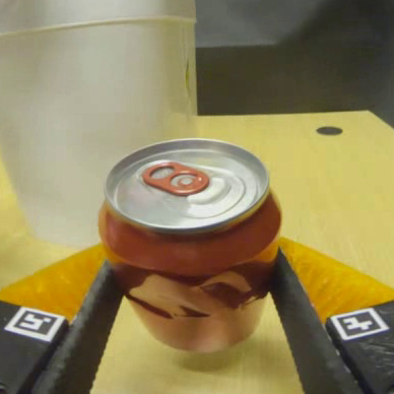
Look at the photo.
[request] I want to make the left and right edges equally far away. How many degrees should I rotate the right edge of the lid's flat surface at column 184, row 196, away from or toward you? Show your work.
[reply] Normal (right, down, forward): (-0.06, -0.74, -0.67)
Result: turn it 7° away from me
